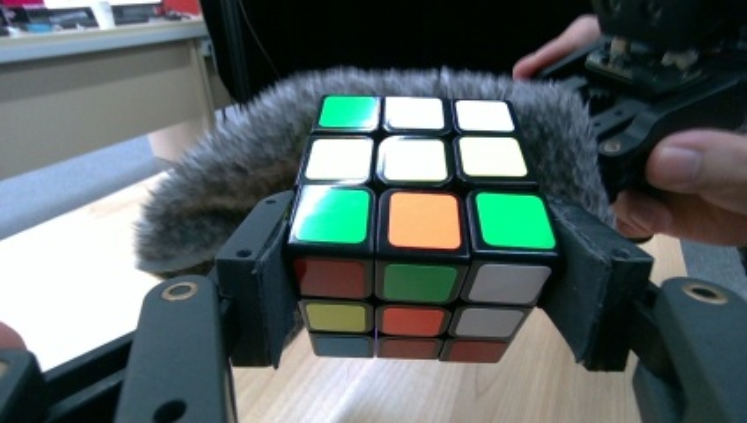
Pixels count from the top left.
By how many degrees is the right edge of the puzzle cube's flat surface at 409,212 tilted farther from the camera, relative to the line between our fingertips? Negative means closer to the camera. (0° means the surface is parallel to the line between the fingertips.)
-1

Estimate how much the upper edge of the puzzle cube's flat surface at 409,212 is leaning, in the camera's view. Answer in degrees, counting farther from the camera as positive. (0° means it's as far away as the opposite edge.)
35

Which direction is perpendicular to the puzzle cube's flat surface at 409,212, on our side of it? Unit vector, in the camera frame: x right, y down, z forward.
(-0.02, -0.58, -0.82)

